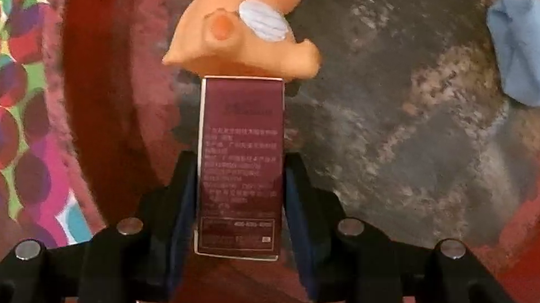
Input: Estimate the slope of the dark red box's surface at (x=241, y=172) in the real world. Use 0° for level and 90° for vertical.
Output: 2 degrees.
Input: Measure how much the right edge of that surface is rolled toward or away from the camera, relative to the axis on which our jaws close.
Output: 0 degrees.
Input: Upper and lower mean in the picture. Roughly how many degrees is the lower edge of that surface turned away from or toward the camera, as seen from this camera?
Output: 4 degrees away.
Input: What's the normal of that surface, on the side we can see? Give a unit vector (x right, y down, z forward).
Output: [0.10, 0.01, -0.99]
